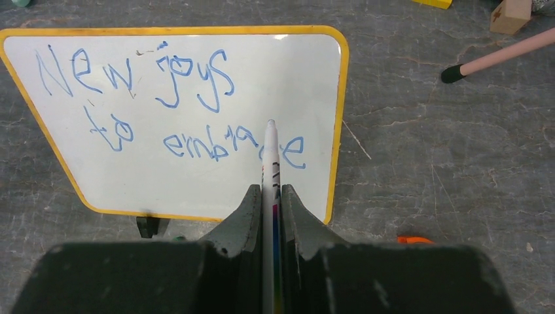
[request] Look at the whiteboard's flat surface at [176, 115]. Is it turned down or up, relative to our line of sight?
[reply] Down.
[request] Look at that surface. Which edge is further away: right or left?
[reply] Left.
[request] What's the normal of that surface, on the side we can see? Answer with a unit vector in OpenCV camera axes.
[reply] x=-0.11, y=0.56, z=-0.82
